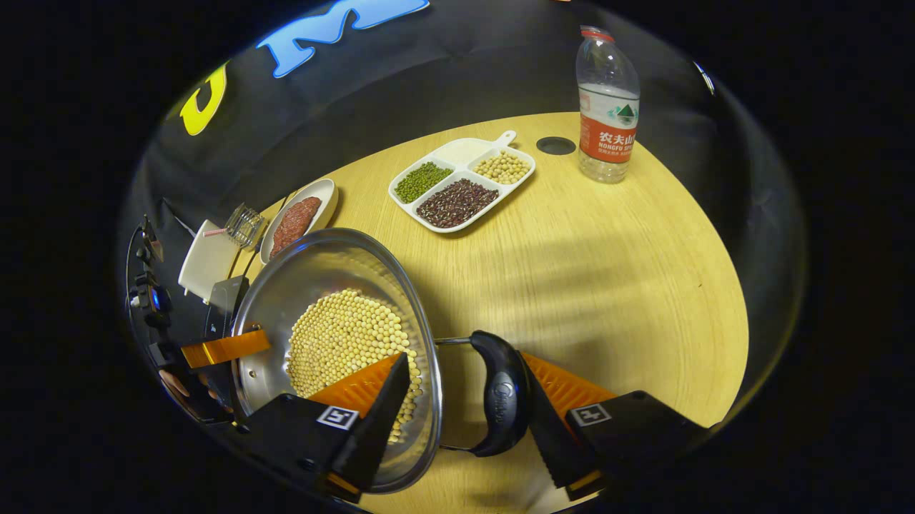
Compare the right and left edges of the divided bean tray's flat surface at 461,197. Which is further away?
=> the left edge
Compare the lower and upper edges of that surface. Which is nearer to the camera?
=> the lower edge
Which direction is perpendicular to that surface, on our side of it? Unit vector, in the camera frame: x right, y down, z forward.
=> (-0.31, -0.48, -0.82)
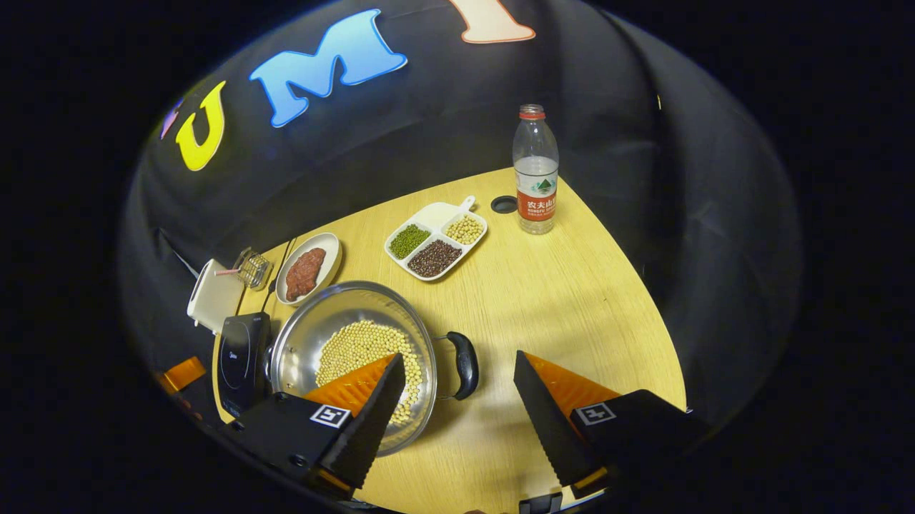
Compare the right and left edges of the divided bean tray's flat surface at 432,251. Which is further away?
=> the left edge
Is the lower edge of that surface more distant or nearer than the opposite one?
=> nearer
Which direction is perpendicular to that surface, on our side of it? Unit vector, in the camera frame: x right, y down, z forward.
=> (-0.28, -0.59, -0.76)
